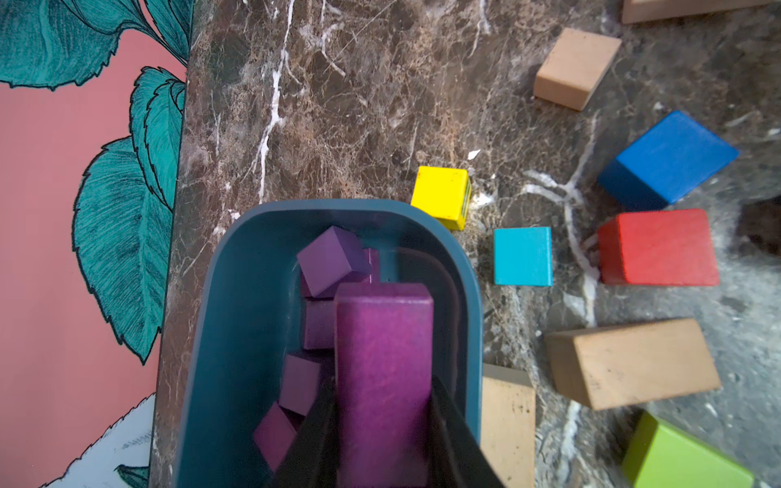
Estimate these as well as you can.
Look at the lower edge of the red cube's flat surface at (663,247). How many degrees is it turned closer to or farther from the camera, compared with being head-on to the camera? 7 degrees closer to the camera
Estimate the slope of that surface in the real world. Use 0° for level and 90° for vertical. 1 degree
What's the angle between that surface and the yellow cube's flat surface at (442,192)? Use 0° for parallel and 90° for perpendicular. 2 degrees
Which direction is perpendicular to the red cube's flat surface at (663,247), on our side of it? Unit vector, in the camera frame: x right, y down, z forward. x=-0.36, y=-0.12, z=-0.92
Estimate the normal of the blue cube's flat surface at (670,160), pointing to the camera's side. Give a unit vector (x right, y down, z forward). x=-0.37, y=-0.14, z=-0.92
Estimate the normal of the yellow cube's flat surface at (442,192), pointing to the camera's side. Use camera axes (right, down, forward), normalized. x=-0.36, y=-0.16, z=-0.92
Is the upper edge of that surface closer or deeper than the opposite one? Deeper
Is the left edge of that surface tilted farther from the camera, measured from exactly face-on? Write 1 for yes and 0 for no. 1
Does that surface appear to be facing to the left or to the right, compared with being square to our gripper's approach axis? To the left
